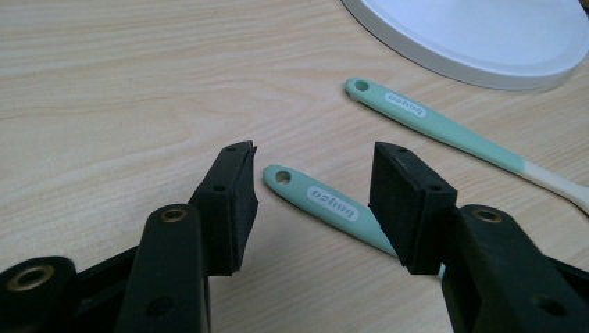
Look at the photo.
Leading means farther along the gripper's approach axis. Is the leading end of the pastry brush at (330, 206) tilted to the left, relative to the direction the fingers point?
Yes
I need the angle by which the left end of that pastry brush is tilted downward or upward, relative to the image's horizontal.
30° up
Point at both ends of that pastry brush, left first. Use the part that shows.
(264, 168) and (402, 248)
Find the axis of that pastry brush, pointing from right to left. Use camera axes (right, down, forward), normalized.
(-0.86, -0.50, 0.12)
